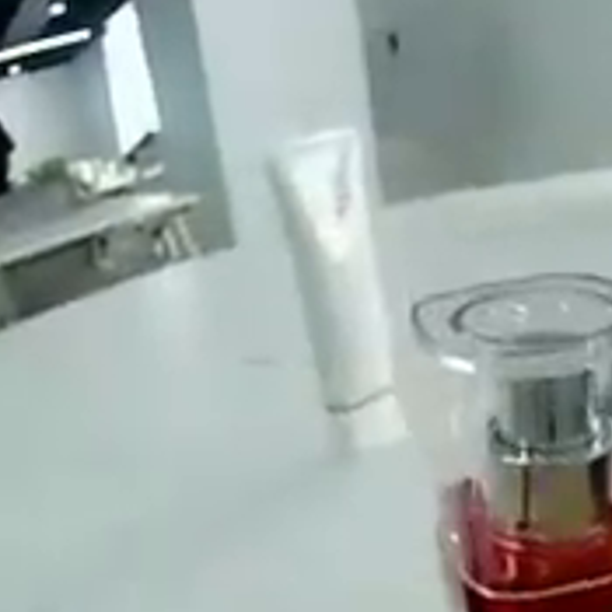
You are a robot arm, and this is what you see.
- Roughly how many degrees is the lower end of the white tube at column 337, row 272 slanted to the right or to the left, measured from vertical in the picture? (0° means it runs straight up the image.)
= to the right by 10 degrees
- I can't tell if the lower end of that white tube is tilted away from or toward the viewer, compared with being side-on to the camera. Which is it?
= away from the viewer
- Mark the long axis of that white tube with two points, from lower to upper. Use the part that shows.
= column 361, row 412 and column 314, row 133
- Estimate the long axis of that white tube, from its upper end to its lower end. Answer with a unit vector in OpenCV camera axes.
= [0.18, 0.96, 0.22]
